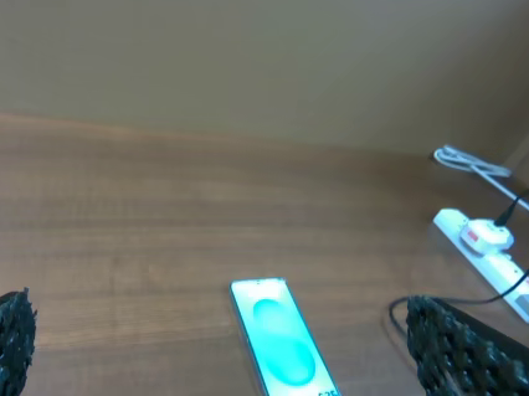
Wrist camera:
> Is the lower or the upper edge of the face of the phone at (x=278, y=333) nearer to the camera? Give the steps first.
Normal (right, down, forward): (0.31, -0.75, -0.58)
Result: lower
